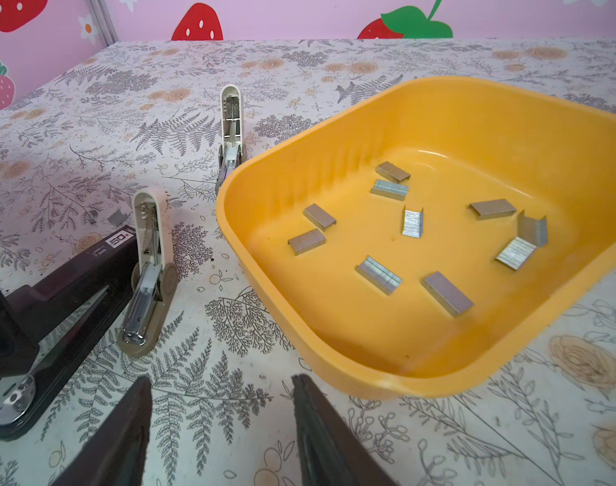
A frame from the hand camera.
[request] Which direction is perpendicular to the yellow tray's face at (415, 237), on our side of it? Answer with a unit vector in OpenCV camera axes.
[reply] x=0.05, y=-0.63, z=-0.78
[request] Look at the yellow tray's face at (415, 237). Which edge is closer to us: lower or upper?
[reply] Lower
